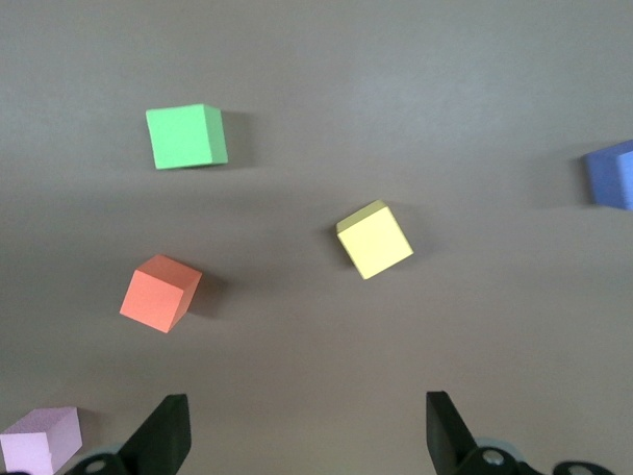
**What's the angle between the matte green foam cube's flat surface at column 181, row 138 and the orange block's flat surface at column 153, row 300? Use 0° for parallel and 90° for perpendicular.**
5 deg

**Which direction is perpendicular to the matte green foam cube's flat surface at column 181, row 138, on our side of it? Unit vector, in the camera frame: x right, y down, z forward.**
[-0.06, 0.29, -0.95]

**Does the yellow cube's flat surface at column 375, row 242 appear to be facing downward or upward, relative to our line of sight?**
down

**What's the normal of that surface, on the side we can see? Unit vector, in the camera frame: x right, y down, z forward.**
[-0.06, 0.22, -0.97]

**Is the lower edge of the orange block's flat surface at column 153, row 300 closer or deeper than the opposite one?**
deeper

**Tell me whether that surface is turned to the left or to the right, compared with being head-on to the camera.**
left

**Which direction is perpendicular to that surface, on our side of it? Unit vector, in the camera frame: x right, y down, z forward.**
[-0.08, 0.21, -0.97]

